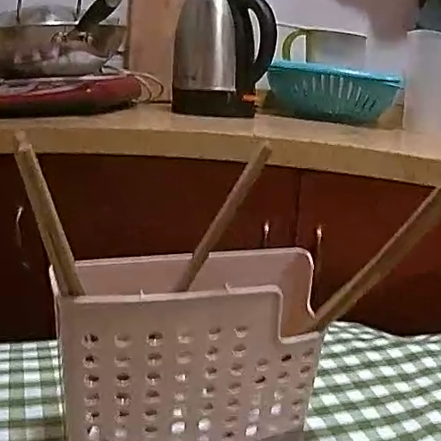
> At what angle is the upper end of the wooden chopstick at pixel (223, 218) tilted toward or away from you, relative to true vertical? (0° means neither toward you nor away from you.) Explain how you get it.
Ends: upper (269, 142); lower (177, 293)
Axis, lower to upper (right, down, forward): [0.50, -0.83, -0.25]
Up: [0.06, -0.96, -0.27]
Result: Toward me by 1 degree.
